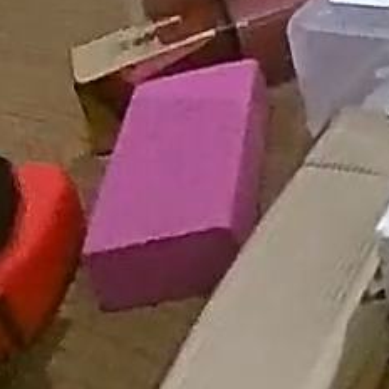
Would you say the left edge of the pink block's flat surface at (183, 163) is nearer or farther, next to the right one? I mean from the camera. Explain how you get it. Normal (right, down, forward): x=-0.29, y=-0.75, z=-0.59
Result: farther
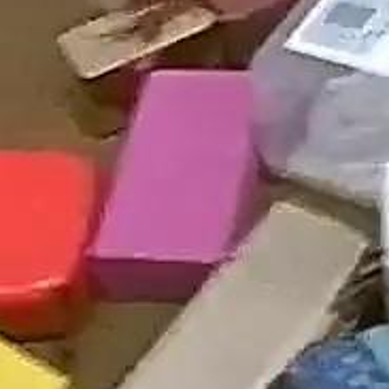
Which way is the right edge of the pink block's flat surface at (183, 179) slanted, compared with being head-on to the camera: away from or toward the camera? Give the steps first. Normal (right, down, forward): x=-0.19, y=-0.63, z=-0.75
Result: toward
